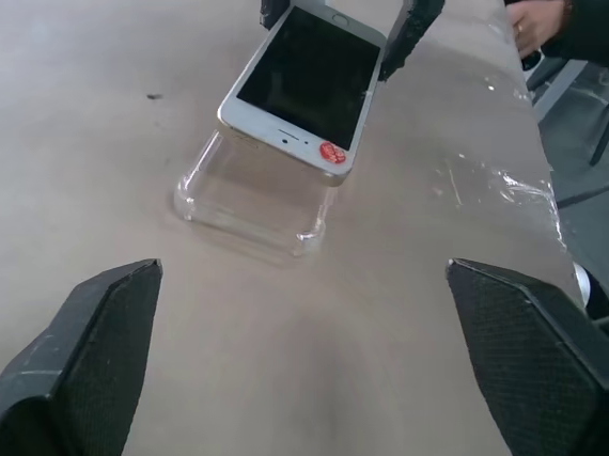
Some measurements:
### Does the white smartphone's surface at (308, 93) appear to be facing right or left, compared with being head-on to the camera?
right

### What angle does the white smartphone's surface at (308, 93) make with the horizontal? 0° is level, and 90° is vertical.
8°

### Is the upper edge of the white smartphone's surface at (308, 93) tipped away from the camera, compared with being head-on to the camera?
yes

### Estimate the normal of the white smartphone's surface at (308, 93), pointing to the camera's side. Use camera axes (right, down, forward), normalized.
[0.31, -0.57, -0.77]

